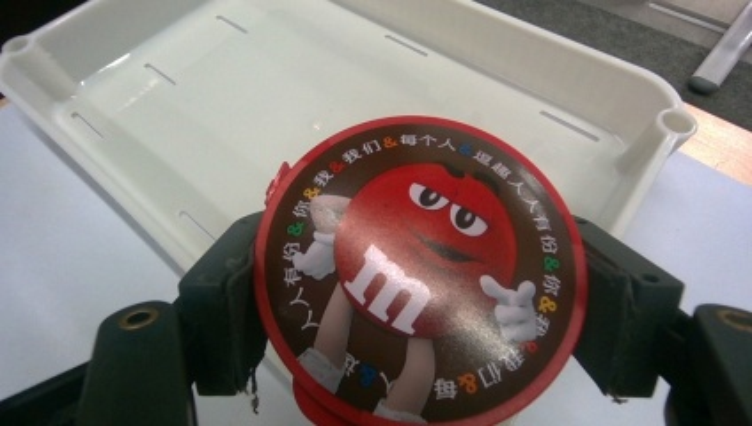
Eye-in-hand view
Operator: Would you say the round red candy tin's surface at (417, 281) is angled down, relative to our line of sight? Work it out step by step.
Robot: Normal (right, down, forward): [-0.01, -0.36, -0.93]
Result: no
